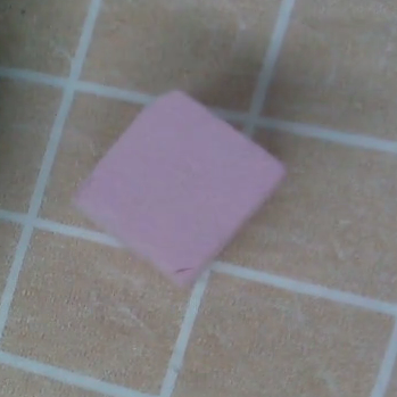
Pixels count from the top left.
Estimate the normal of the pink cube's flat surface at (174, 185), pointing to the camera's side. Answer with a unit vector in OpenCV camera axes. x=-0.01, y=-0.14, z=-0.99
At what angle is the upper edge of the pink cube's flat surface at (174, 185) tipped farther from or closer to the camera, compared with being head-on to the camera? farther by 9°
